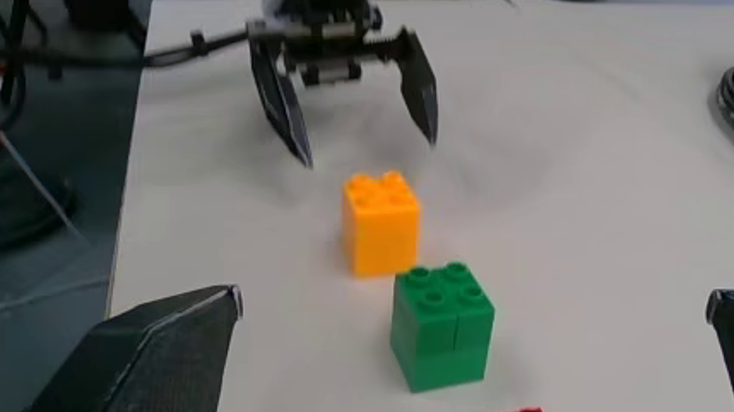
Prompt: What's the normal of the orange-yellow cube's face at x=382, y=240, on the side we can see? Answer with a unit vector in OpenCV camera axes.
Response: x=0.23, y=0.54, z=-0.81

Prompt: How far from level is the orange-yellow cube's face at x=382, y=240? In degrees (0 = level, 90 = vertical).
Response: 87°

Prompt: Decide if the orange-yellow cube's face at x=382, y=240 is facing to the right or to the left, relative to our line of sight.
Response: right

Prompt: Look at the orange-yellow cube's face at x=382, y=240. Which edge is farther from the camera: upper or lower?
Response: lower

